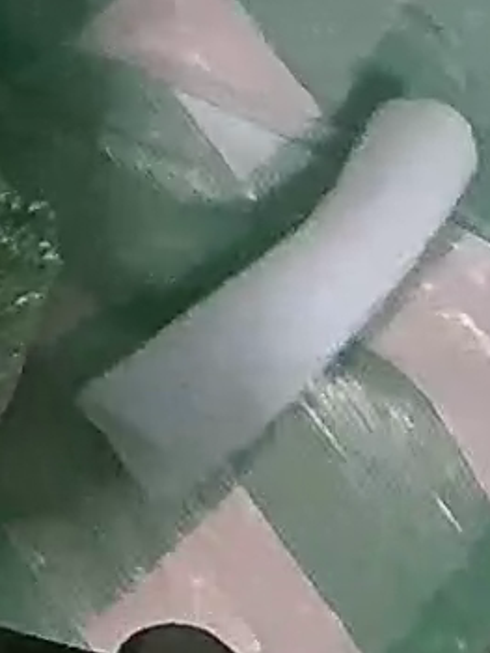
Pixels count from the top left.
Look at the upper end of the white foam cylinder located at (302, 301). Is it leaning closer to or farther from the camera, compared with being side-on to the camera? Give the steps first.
Ends: upper (462, 116); lower (126, 470)
Axis, lower to upper (right, down, forward): (0.65, -0.61, 0.45)
Result: farther
